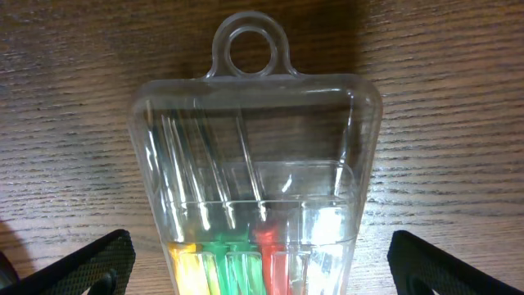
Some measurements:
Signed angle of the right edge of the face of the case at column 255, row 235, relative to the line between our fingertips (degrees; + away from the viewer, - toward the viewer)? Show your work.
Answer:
Normal (right, down, forward): [0.11, 0.20, -0.97]
Line between the fingertips: [1.00, 0.01, 0.00]
Result: 6
